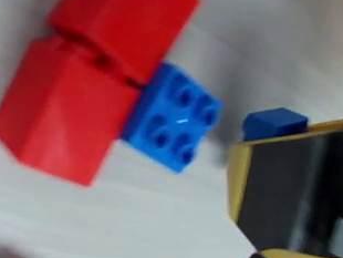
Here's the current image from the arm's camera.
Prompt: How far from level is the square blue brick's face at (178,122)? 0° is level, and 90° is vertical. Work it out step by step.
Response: Normal (right, down, forward): (0.57, 0.38, -0.72)
Up: (0.64, 0.31, -0.70)
Result: 6°

